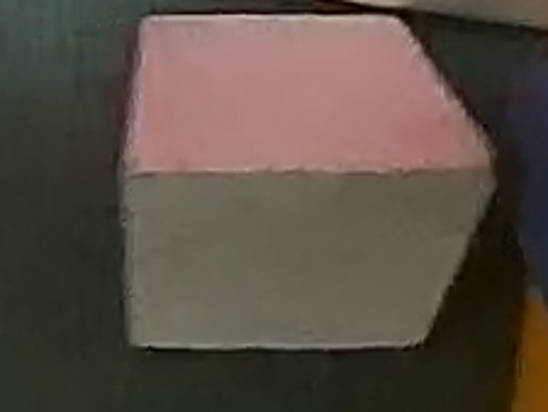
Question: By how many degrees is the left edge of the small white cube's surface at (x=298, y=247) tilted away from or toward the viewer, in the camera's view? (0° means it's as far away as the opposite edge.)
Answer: 3° toward

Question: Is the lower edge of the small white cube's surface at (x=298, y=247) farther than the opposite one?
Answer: yes

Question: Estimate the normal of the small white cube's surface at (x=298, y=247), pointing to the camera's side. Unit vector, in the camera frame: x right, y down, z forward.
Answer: x=0.02, y=0.84, z=-0.55

